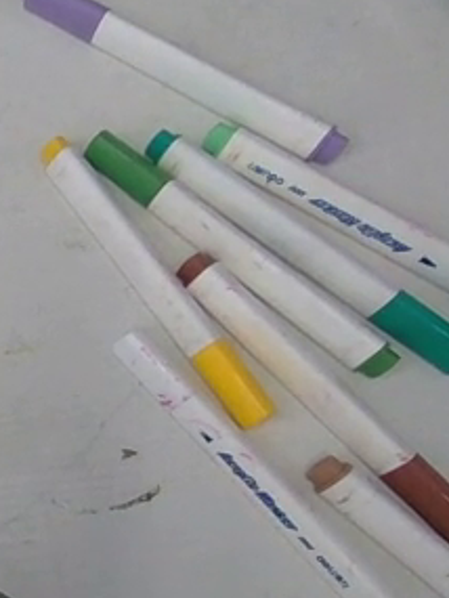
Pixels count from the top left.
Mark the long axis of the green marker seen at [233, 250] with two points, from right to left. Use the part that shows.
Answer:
[388, 369] and [91, 141]
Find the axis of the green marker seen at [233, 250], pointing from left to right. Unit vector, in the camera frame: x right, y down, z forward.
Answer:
(0.74, 0.67, -0.06)
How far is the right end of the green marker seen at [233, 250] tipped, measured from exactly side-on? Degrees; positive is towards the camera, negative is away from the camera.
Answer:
5
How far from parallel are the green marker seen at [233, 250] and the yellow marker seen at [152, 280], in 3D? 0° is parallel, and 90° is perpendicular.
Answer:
12°
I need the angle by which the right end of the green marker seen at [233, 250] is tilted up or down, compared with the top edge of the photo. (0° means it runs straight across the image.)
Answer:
37° down
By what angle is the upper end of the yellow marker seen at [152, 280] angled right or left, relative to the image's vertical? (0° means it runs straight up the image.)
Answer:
38° left
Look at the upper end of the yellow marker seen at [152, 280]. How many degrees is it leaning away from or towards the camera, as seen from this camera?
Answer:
10° away
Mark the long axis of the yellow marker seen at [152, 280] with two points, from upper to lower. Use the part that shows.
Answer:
[46, 145] and [263, 422]
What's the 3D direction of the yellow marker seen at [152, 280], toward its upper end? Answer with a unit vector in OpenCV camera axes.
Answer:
(-0.58, -0.80, 0.12)
